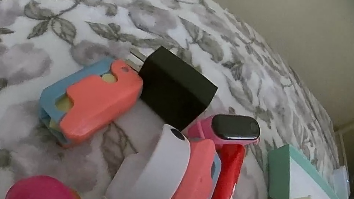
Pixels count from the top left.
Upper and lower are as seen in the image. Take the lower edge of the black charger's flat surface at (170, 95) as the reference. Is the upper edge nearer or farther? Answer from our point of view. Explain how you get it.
Normal (right, down, forward): x=-0.39, y=0.46, z=-0.80
Result: nearer
